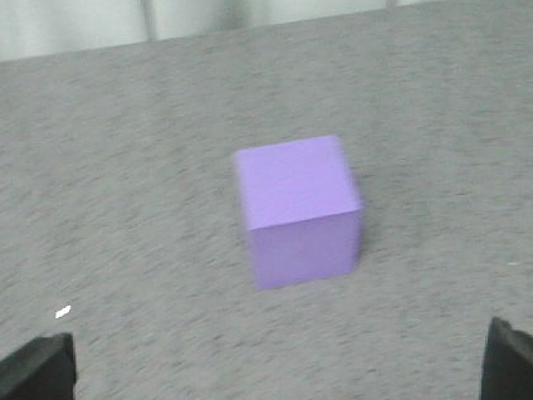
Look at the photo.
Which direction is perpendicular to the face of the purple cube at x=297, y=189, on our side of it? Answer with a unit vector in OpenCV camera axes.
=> x=-0.07, y=-0.66, z=-0.75
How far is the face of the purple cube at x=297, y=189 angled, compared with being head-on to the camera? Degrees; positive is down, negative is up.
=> -42
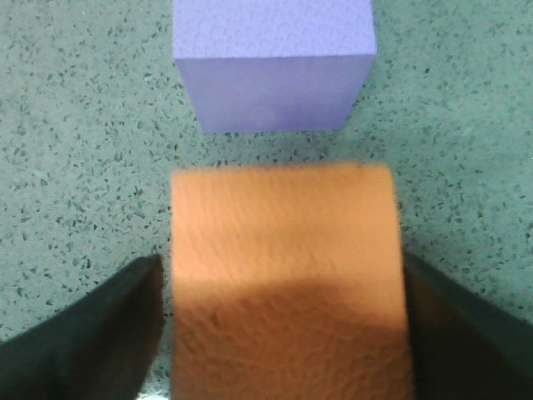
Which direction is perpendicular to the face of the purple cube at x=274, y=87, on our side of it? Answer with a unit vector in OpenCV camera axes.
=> x=0.02, y=0.97, z=-0.23
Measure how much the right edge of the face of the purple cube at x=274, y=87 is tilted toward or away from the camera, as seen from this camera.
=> away by 3°
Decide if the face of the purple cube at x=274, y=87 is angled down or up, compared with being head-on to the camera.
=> down
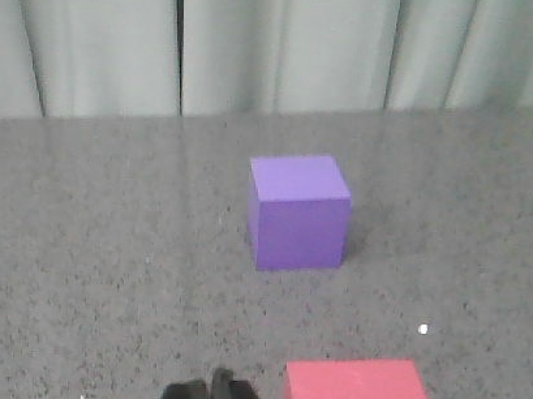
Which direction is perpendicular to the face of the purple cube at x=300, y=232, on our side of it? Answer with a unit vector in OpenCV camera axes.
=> x=0.11, y=0.54, z=-0.84
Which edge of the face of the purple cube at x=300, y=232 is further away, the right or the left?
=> right
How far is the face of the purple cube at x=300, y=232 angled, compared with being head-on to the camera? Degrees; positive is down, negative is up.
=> 36
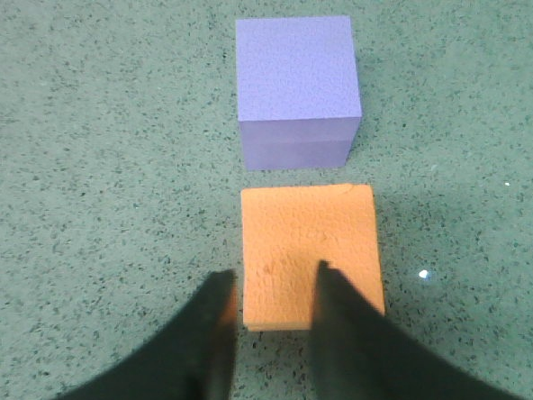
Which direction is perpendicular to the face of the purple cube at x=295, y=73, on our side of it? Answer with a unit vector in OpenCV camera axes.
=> x=-0.03, y=-0.33, z=-0.94
